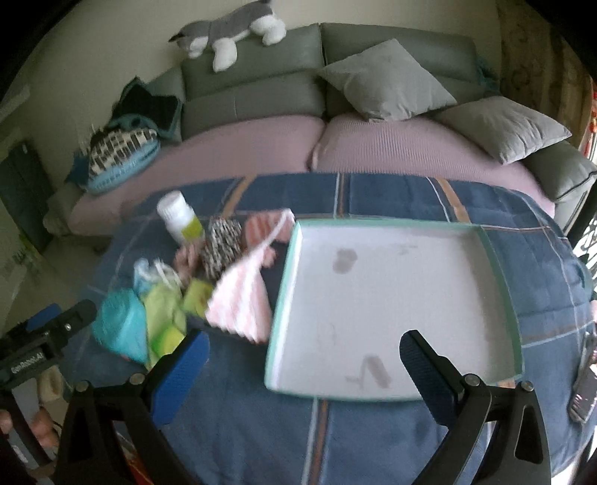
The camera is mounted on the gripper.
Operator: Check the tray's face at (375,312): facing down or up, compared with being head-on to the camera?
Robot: up
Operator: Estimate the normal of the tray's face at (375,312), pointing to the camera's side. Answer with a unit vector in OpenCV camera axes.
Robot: (-0.17, -0.66, -0.73)
